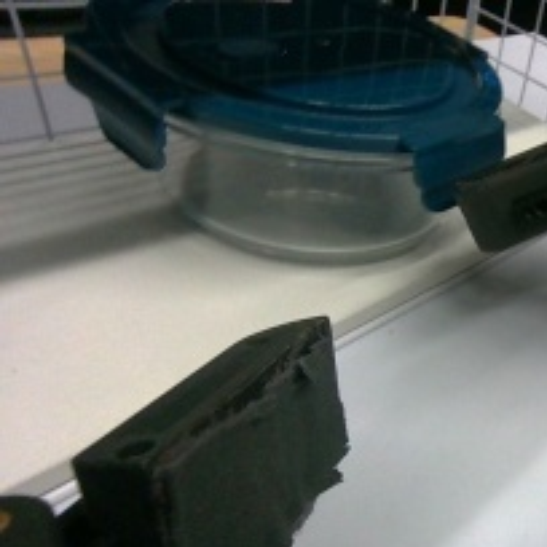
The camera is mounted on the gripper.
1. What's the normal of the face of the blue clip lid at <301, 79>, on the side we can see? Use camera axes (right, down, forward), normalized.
(-0.05, -0.74, -0.67)
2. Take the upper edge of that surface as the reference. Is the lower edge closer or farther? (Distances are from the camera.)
closer
